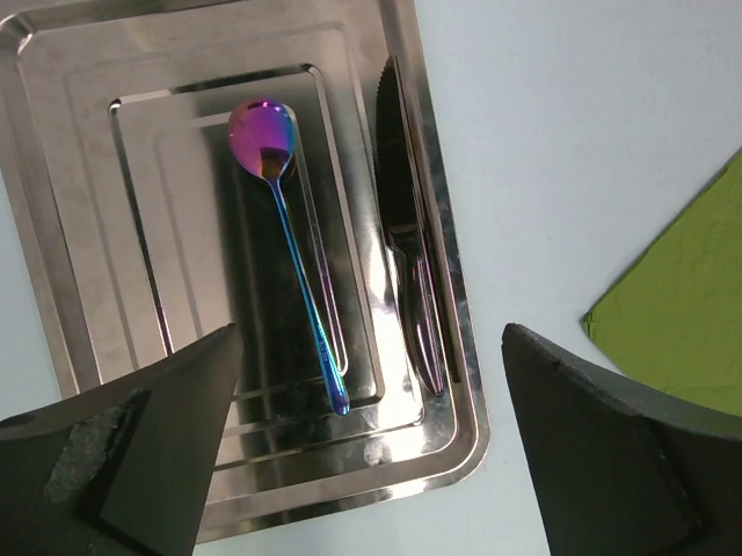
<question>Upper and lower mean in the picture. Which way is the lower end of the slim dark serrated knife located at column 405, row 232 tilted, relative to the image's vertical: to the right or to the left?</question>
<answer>right</answer>
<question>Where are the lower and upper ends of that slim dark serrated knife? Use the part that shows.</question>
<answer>column 430, row 395 and column 378, row 59</answer>
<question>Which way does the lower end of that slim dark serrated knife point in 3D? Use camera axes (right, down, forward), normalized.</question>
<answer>[0.16, 0.98, 0.07]</answer>
